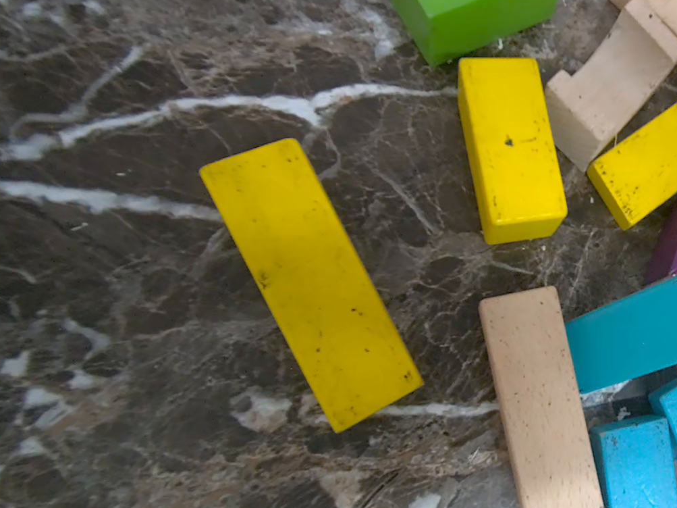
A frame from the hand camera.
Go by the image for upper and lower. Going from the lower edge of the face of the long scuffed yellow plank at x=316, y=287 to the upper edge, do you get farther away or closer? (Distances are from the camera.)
farther away

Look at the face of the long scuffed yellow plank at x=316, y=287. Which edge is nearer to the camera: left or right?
right

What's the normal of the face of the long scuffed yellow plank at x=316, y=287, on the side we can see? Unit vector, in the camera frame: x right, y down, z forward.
[-0.20, -0.22, -0.96]

